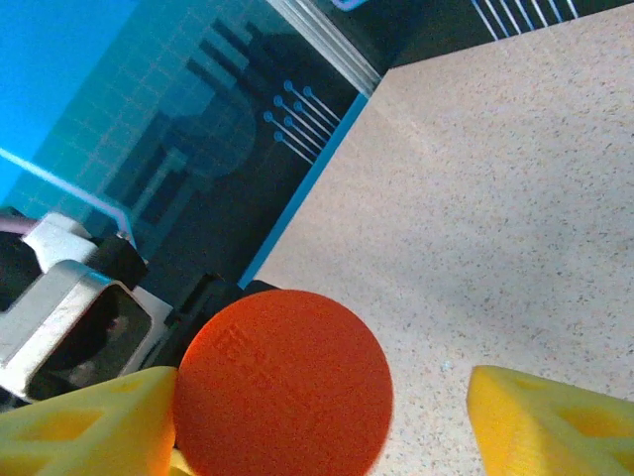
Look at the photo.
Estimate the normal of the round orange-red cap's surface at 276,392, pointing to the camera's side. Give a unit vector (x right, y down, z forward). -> x=0.03, y=-0.47, z=-0.88
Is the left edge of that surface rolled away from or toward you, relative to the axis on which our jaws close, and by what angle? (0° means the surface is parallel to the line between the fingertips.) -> 3° toward
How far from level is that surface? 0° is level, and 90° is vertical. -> 51°
